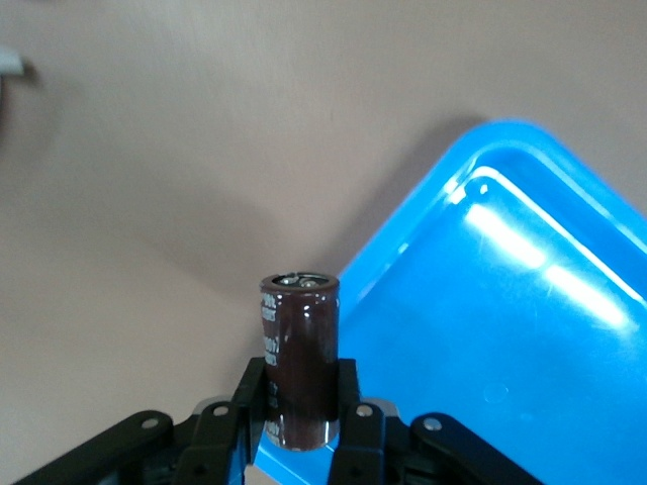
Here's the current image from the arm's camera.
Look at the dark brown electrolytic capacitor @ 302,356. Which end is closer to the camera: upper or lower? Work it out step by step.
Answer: Ends: lower 308,450; upper 297,272
Axis, upper to lower (right, down, forward): (0.04, 0.98, 0.17)
Result: Upper.
